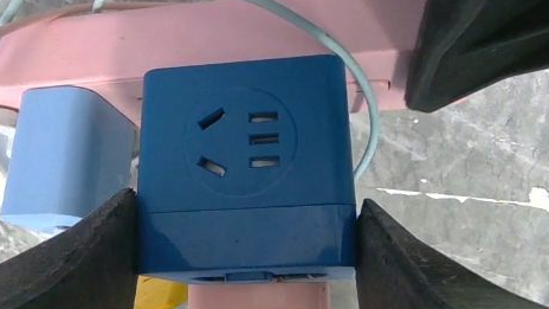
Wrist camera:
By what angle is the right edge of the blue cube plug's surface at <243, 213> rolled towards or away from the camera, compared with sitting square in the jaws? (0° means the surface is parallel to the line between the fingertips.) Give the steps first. Normal (right, down, forward): (-0.12, -0.32, -0.94)
Line between the fingertips: (1.00, 0.01, 0.00)
Result: Towards the camera by 7°.
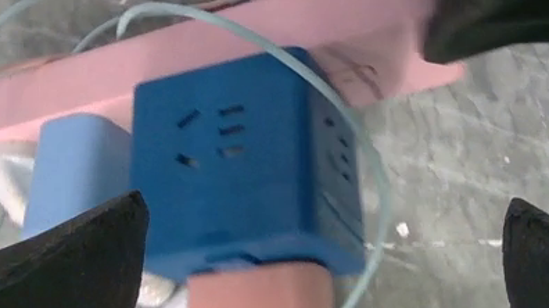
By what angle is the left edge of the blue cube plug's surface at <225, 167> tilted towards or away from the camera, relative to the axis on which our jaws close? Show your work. Normal (right, down, forward): (-0.40, -0.33, -0.85)
Line between the fingertips: (0.99, 0.01, -0.13)
Result: Away from the camera by 17°.
